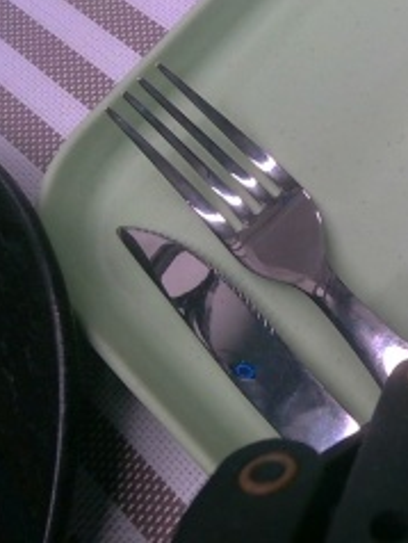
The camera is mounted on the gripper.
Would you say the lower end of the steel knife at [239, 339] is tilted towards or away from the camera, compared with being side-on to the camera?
towards

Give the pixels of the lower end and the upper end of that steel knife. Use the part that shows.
[336, 448] and [134, 222]

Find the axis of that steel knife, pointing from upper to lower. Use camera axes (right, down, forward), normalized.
x=0.54, y=0.64, z=-0.55

